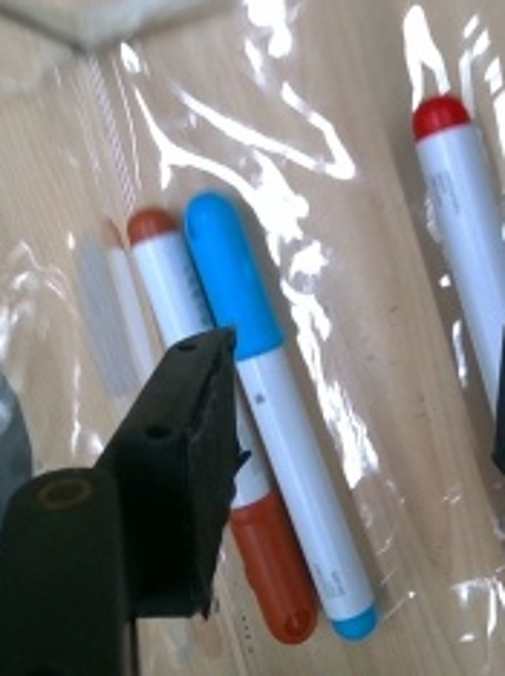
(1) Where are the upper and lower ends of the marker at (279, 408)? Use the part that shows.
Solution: (203, 194) and (362, 638)
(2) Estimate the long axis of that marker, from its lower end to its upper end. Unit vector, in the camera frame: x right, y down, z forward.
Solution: (-0.34, -0.94, -0.07)
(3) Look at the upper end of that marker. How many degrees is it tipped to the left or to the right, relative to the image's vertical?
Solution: To the left by 20°.
